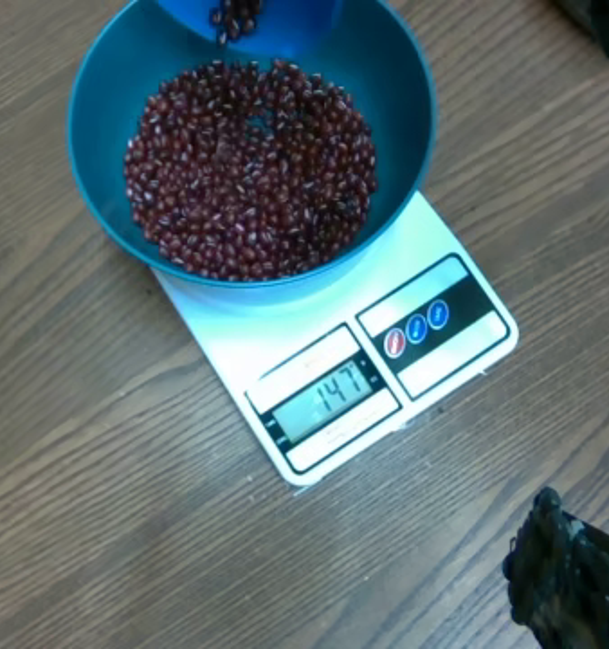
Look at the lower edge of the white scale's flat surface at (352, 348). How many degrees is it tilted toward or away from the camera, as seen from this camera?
toward by 7 deg
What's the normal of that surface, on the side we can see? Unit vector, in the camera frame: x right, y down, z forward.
[0.07, -0.16, -0.99]
